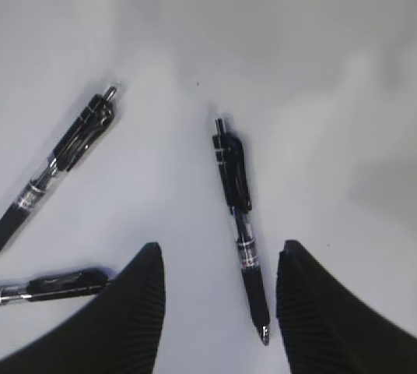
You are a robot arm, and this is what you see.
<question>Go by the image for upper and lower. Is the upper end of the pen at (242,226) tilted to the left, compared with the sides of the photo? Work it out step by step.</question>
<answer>Ends: upper (222,118); lower (265,345)
Result: yes</answer>
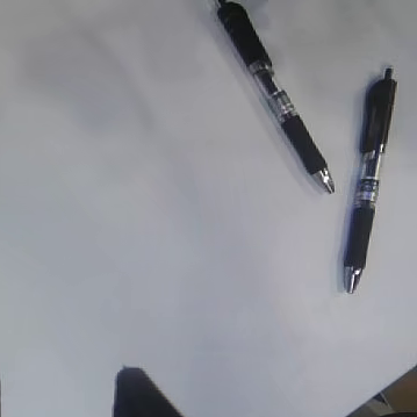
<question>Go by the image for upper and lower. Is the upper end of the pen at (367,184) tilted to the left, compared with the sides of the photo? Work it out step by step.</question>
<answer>Ends: upper (385,67); lower (350,293)
Result: no</answer>
